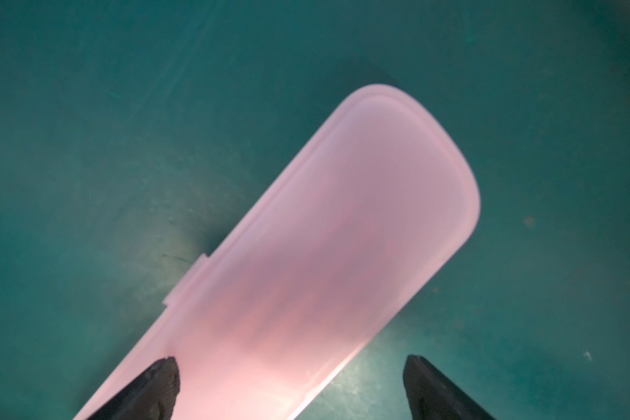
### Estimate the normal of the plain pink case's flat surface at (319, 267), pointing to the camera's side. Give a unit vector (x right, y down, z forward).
[0.17, 0.11, -0.98]

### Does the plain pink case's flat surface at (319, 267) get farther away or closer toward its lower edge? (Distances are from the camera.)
Farther away.

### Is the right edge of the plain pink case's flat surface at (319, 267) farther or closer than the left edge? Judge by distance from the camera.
Farther.

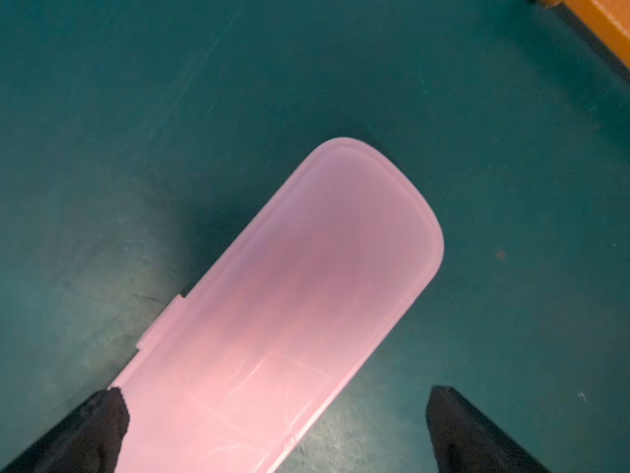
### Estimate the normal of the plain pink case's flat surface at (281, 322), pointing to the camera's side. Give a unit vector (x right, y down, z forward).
[0.23, 0.12, -0.97]

